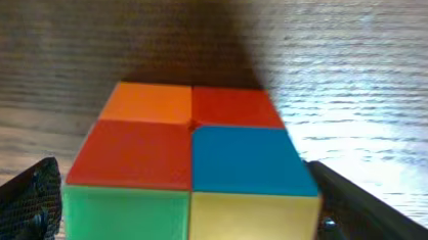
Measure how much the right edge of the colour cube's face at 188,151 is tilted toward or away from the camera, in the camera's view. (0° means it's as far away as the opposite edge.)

8 deg away

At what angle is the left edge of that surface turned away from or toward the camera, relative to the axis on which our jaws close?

4 deg toward

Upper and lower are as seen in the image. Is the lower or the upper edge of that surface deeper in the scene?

upper

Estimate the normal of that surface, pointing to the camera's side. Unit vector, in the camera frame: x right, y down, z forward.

x=0.11, y=-0.87, z=-0.49

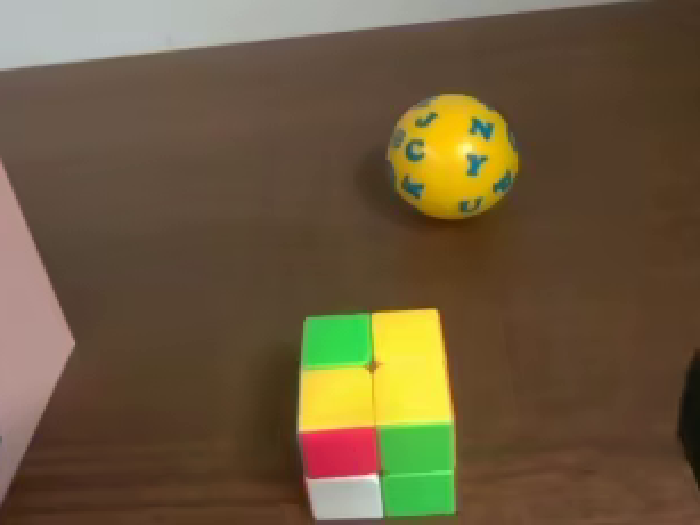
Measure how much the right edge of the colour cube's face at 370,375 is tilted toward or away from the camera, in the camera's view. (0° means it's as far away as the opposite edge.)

6 deg toward

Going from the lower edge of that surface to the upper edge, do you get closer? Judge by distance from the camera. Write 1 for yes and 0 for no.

0

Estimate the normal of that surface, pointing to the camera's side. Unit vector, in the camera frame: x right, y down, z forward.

x=-0.09, y=-0.75, z=-0.65

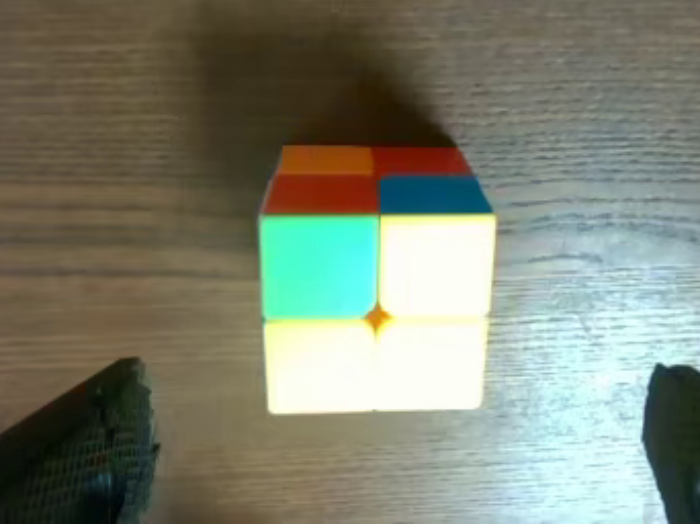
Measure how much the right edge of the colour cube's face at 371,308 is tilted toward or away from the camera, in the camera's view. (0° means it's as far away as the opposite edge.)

2 deg away

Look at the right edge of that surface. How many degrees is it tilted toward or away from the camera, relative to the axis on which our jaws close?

5 deg away

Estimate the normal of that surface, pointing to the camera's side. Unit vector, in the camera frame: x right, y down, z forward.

x=0.00, y=0.43, z=-0.90

